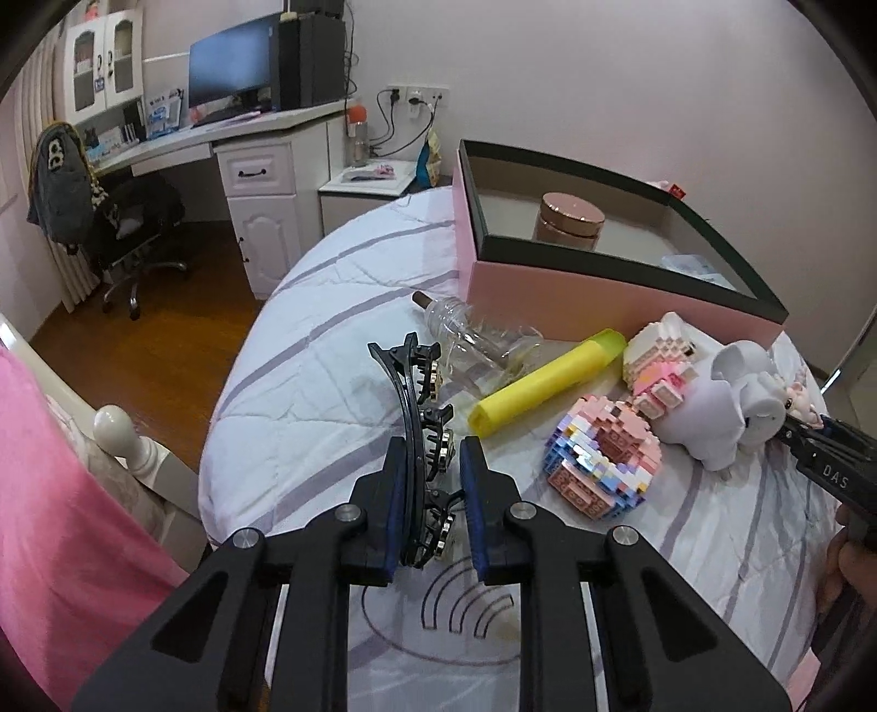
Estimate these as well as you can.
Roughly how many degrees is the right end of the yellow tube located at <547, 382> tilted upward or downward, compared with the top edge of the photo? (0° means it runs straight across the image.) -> 31 degrees up
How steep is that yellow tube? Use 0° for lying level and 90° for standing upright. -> 5 degrees
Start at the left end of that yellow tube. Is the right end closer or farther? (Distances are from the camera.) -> farther
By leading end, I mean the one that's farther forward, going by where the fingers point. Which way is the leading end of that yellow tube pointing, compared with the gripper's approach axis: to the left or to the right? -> right
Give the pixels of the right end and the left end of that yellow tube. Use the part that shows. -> <622, 334> and <470, 426>
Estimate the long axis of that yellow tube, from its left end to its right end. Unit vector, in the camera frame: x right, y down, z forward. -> [0.85, -0.37, 0.36]
